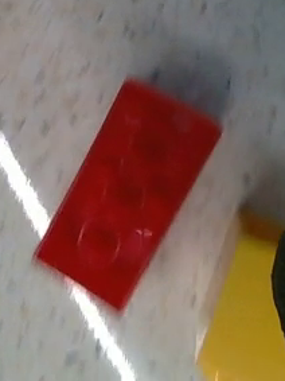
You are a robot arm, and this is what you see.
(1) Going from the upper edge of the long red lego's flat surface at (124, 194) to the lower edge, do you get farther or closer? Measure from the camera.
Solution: Farther
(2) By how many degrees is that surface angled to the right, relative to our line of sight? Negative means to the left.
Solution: -8
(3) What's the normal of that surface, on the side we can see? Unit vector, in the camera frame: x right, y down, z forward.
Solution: (-0.11, 0.24, -0.96)
